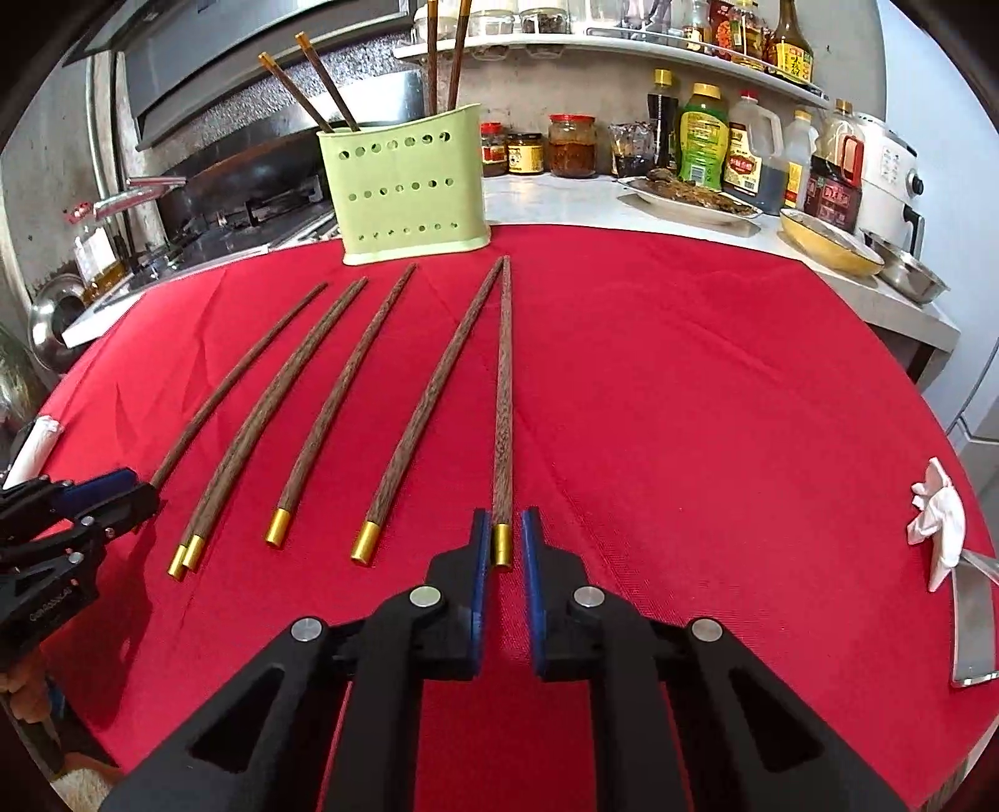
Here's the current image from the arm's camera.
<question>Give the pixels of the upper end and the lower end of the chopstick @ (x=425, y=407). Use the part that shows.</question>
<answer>(x=503, y=255) and (x=356, y=563)</answer>
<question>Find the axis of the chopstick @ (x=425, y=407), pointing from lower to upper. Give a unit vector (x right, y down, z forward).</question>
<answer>(0.20, -0.68, 0.71)</answer>
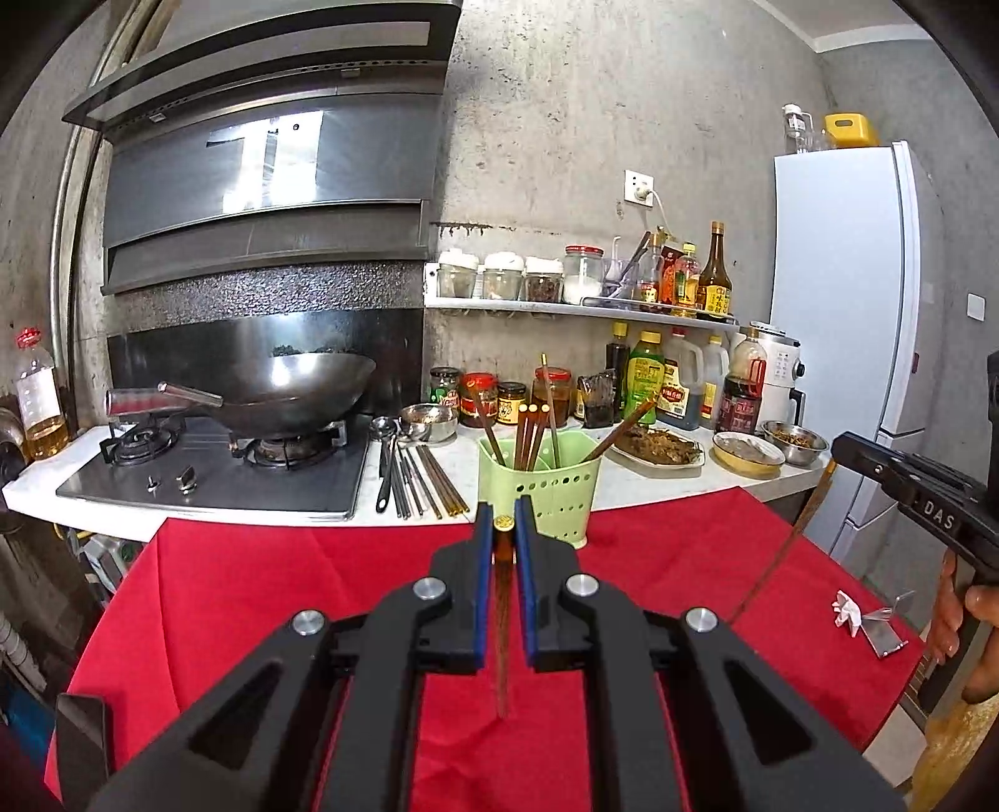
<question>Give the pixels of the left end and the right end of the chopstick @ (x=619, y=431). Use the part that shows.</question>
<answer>(x=583, y=463) and (x=655, y=397)</answer>
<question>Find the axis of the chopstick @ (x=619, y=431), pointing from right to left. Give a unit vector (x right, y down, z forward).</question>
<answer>(-0.50, 0.64, 0.58)</answer>
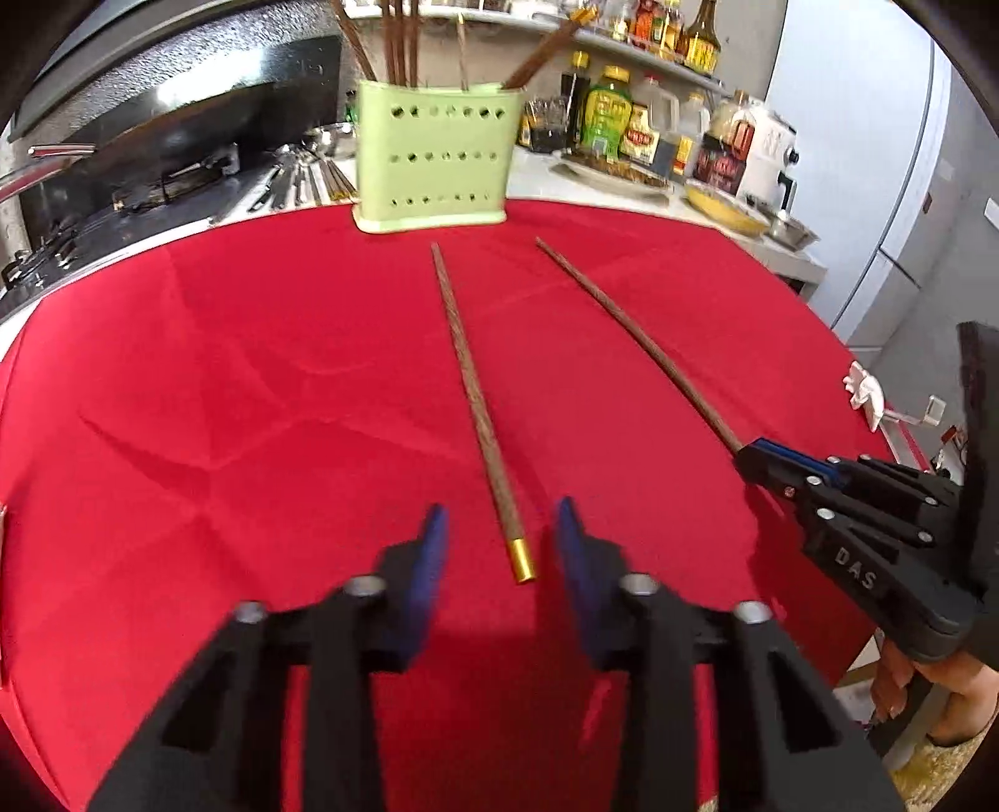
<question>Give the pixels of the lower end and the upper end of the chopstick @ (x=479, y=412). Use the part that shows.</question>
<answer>(x=527, y=582) and (x=434, y=243)</answer>
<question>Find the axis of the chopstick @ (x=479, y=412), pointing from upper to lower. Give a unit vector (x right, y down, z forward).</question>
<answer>(0.24, 0.74, -0.63)</answer>
